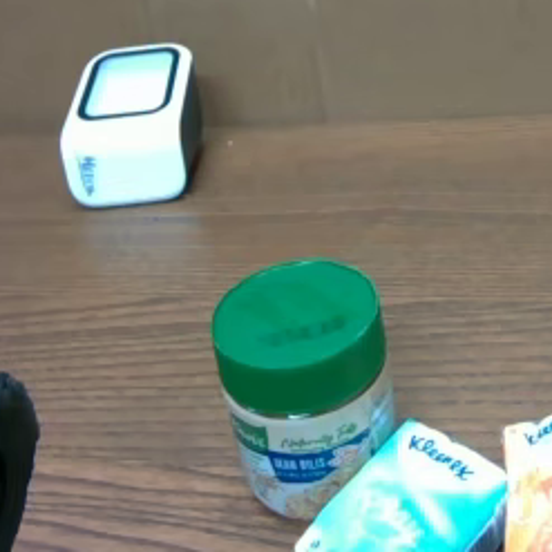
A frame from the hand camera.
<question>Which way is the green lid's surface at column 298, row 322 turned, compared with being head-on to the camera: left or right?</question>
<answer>Left.</answer>
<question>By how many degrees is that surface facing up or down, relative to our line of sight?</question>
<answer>Up by 50°.</answer>
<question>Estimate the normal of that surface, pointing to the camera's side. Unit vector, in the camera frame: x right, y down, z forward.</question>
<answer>[-0.16, -0.80, -0.58]</answer>
